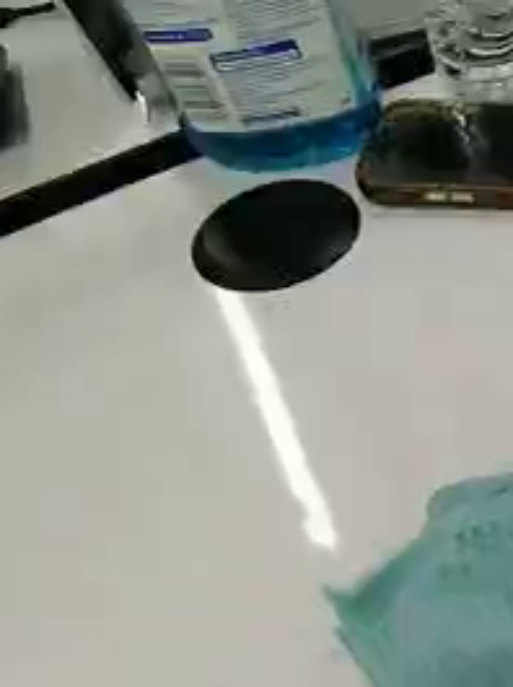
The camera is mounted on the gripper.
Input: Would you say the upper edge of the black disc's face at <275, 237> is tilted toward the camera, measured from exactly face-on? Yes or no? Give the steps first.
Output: Normal (right, down, forward): [-0.44, -0.69, -0.58]
Result: No
